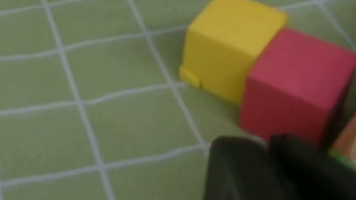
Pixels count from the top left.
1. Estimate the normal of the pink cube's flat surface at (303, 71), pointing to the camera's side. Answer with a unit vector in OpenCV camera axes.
(0.06, -0.64, -0.77)
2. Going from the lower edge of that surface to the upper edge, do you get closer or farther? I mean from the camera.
farther
